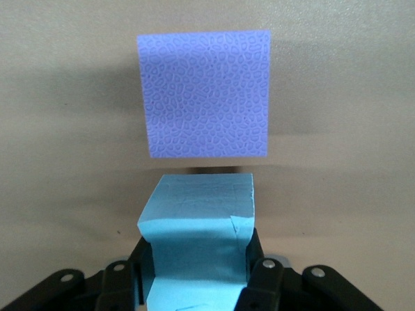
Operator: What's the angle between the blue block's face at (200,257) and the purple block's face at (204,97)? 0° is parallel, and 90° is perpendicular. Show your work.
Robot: Normal (right, down, forward): [-0.08, 0.27, -0.96]
Other normal: [-0.11, 0.35, -0.93]
Result: 5°
